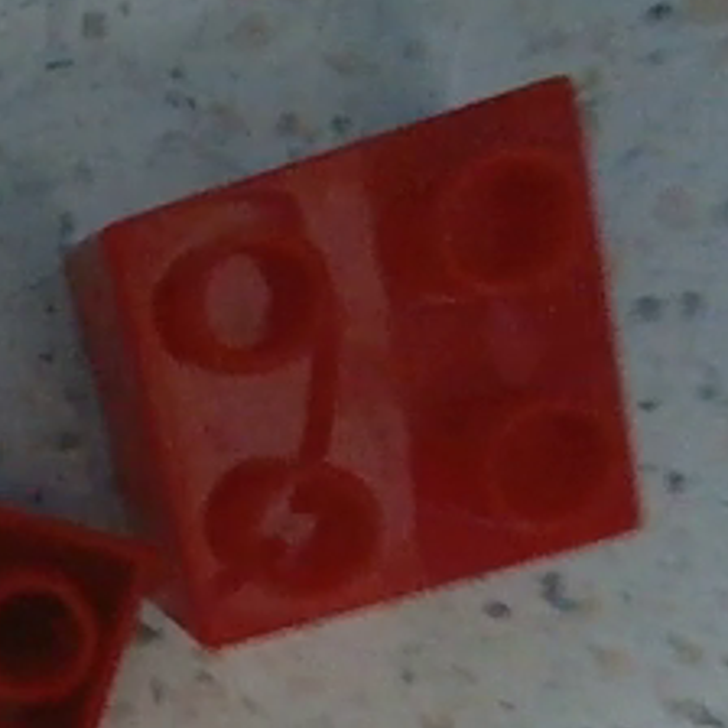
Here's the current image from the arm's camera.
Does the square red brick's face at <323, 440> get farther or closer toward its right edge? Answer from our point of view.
farther

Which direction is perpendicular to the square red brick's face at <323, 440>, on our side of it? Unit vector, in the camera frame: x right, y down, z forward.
[0.25, 0.02, -0.97]

